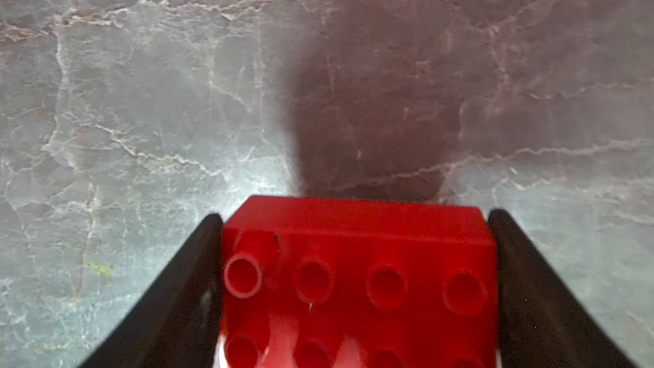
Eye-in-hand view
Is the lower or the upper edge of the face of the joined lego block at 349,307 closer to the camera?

The upper edge.

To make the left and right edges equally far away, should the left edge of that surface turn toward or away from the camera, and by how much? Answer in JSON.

{"turn": "toward", "degrees": 7}

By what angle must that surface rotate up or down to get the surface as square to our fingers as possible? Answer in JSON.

{"turn": "down", "degrees": 34}

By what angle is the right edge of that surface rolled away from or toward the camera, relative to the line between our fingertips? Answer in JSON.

{"direction": "toward", "degrees": 5}

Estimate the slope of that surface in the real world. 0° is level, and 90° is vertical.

12 deg.

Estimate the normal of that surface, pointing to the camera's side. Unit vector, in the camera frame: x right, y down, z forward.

[-0.17, 0.24, -0.96]

